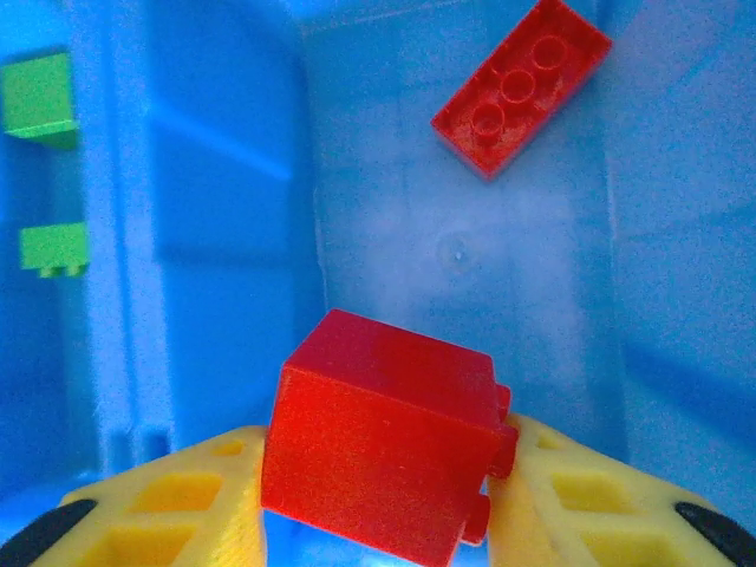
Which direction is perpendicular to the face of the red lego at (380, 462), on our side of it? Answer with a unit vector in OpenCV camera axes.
(-0.13, 0.19, -0.97)
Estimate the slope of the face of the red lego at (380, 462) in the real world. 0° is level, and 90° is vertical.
10 degrees.
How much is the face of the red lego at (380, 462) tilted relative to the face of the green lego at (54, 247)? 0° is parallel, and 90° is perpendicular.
13 degrees.
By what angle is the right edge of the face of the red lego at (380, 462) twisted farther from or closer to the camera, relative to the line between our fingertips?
Closer to the camera by 7 degrees.
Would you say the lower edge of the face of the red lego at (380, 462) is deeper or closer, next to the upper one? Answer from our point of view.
Deeper.
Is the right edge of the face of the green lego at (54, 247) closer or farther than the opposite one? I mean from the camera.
Closer.
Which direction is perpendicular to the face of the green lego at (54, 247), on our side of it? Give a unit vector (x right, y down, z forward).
(-0.23, -0.01, -0.97)
